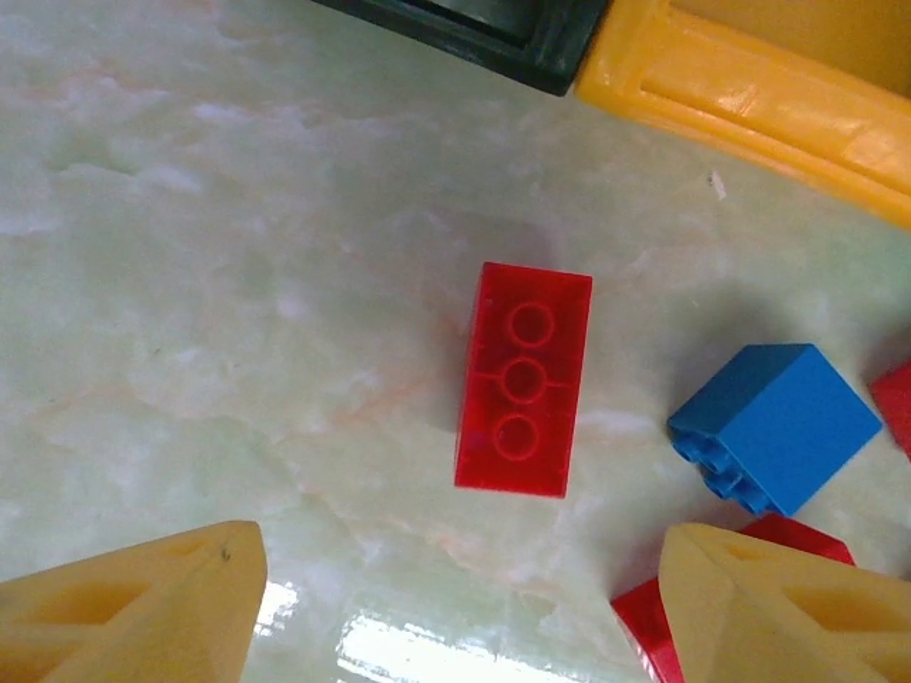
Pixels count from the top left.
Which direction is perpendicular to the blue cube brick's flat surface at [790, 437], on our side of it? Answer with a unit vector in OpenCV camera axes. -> [0.05, -0.02, -1.00]
